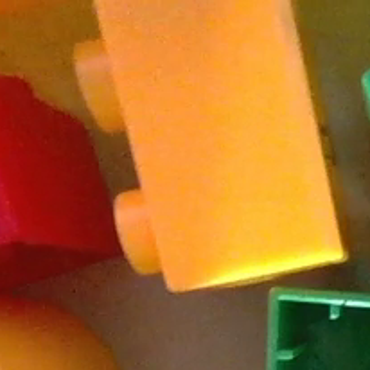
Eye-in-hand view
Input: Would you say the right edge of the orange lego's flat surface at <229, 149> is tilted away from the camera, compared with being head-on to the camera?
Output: No.
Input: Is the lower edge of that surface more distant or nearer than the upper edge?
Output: Nearer.
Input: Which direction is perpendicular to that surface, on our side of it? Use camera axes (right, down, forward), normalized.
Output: x=-0.26, y=-0.12, z=-0.96
